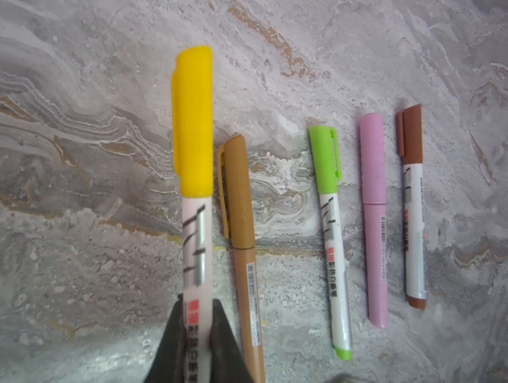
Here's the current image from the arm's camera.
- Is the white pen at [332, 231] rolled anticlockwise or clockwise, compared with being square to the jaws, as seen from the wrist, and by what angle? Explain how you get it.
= Ends: upper [322, 124]; lower [344, 359]
Axis, lower to upper (right, down, forward): [-0.09, -1.00, -0.04]
Fingers: [-0.23, -0.46, 0.86]
Result: anticlockwise by 6°
